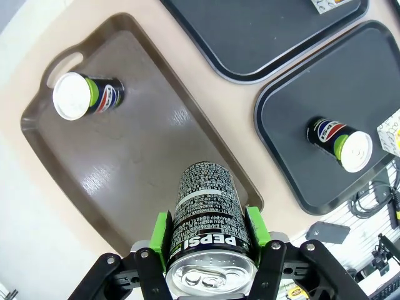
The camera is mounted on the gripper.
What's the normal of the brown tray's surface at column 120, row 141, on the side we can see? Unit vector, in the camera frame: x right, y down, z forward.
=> (-0.03, 0.29, -0.96)
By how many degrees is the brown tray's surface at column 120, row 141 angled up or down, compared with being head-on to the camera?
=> down by 16 degrees
